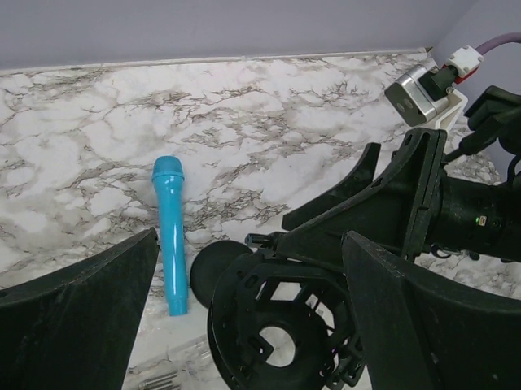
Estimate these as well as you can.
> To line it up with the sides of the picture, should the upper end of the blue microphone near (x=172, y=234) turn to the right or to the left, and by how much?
turn it 4 degrees right
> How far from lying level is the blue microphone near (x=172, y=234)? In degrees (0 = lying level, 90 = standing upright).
5 degrees
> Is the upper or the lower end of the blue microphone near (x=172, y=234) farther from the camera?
upper
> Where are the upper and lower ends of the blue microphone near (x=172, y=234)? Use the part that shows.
(x=166, y=156) and (x=178, y=315)
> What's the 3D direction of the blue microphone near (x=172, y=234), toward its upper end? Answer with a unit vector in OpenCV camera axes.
x=-0.14, y=-0.96, z=0.26
